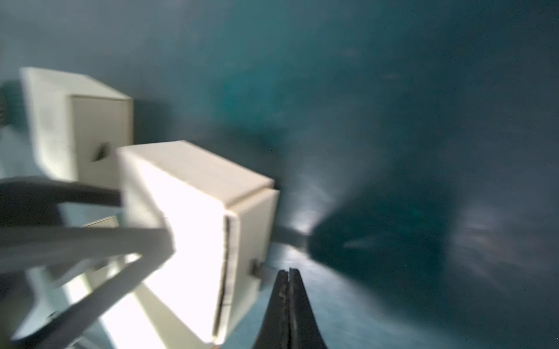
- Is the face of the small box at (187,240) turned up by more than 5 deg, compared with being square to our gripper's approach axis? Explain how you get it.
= Normal (right, down, forward): (-0.48, 0.18, -0.86)
Fingers: (0.01, -0.46, 0.89)
Result: Yes.
